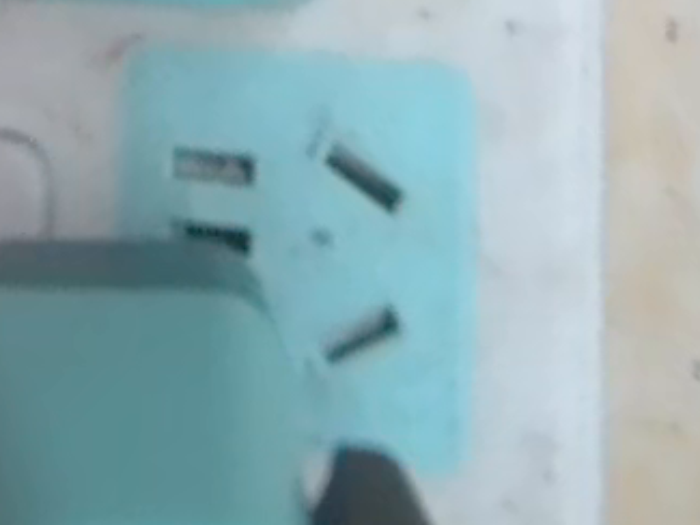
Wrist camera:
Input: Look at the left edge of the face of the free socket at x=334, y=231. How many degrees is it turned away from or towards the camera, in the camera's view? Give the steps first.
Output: Normal (right, down, forward): [-0.10, 0.20, -0.98]
Result: Away by 6 degrees.
